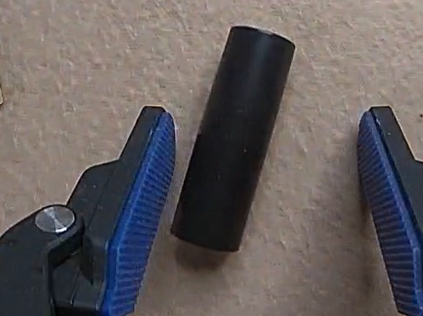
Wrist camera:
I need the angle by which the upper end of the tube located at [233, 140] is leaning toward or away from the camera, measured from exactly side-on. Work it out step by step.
Ends: upper [269, 31]; lower [197, 247]
Axis, lower to upper (right, down, forward): [0.31, -0.95, -0.06]
Result: 1 deg toward
